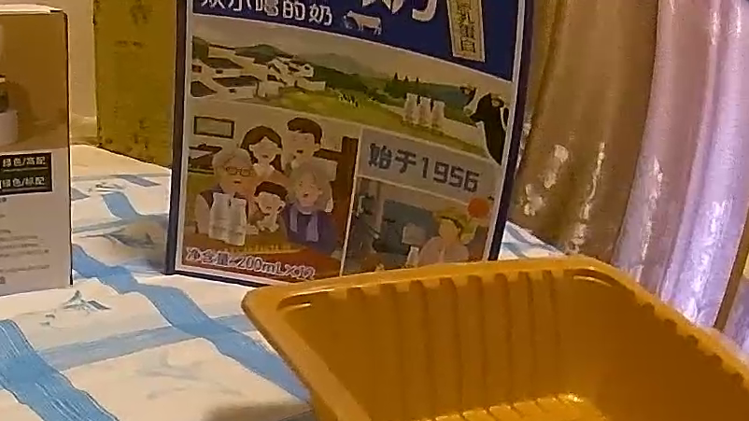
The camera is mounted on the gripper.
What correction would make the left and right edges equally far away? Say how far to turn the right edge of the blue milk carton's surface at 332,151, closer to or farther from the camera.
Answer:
Turn it closer to the camera by 6°.
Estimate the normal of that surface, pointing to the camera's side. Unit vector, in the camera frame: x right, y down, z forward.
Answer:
[0.14, 0.18, -0.97]
